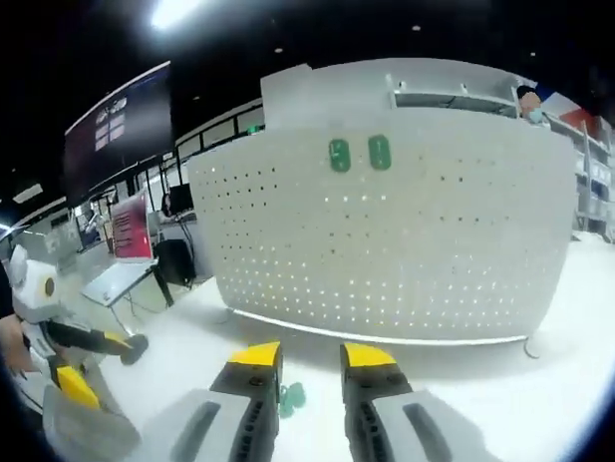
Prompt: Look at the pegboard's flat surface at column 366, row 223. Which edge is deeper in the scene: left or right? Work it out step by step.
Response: Normal (right, down, forward): [-0.39, 0.32, -0.86]
Result: Left

